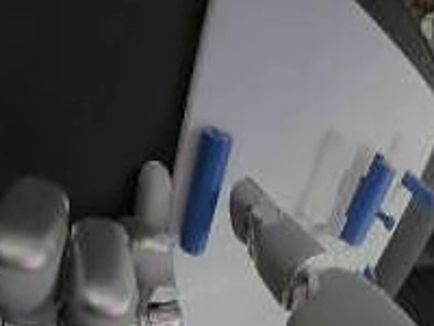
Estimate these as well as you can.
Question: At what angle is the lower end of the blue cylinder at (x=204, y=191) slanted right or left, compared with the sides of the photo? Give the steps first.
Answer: Ends: lower (x=189, y=253); upper (x=219, y=129)
Result: left by 13°

